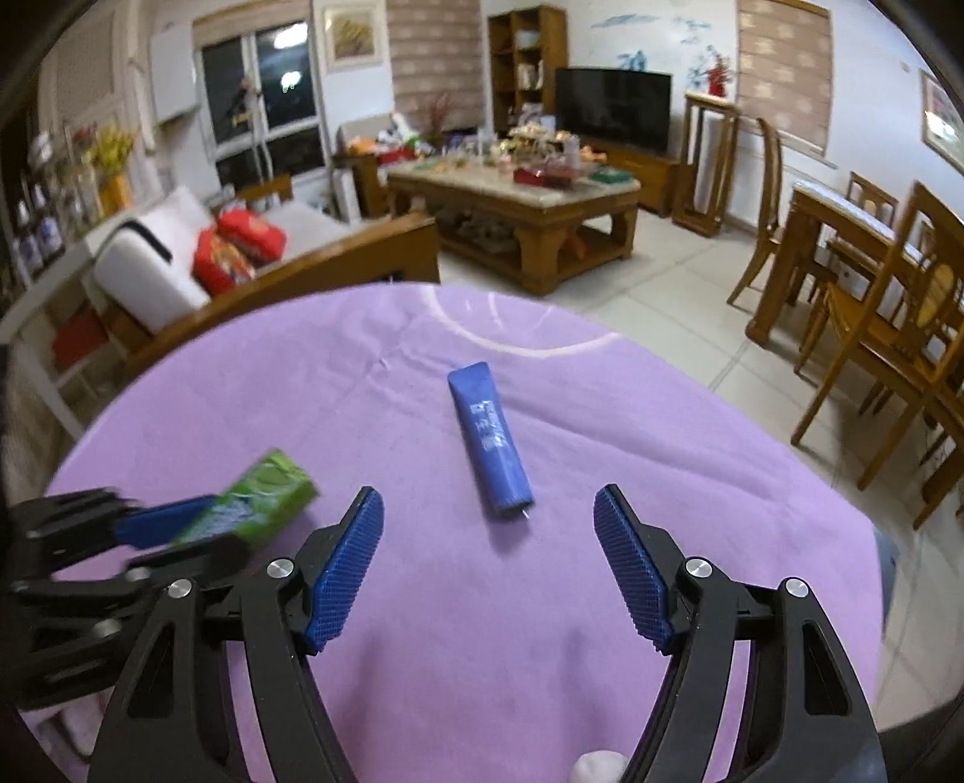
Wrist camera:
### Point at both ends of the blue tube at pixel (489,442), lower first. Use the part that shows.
(515,518) and (464,366)

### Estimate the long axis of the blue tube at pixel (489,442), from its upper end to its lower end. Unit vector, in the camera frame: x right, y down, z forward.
x=0.24, y=0.67, z=-0.70

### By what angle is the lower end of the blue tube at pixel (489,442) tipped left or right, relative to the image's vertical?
Right by 19 degrees

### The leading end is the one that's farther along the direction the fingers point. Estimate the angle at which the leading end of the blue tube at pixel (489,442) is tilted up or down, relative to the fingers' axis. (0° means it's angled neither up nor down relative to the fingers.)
Up by 30 degrees

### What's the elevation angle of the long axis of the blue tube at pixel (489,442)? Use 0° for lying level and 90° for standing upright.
3 degrees

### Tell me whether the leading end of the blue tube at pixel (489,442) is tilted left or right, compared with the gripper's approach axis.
Left

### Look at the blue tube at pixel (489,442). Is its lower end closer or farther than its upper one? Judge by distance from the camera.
Closer

